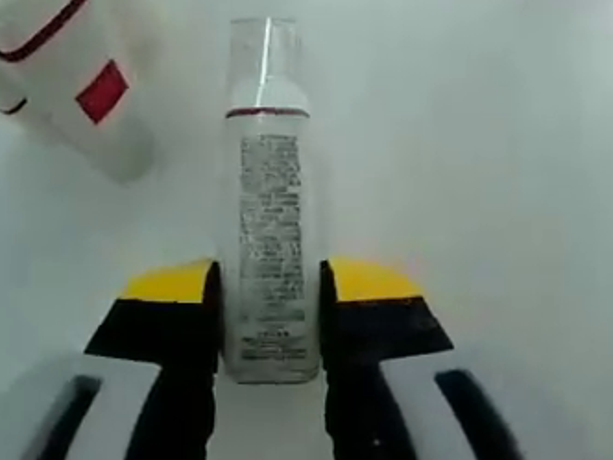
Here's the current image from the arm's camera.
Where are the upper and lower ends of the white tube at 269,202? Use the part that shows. 262,19 and 275,382
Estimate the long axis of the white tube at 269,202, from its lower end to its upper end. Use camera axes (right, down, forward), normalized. x=-0.07, y=-0.98, z=0.18
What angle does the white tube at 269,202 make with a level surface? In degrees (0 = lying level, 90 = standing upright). 0 degrees.
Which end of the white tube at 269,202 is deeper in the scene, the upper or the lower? The upper end.
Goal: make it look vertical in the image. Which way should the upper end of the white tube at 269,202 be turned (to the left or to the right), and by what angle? Turn it 2 degrees to the right.
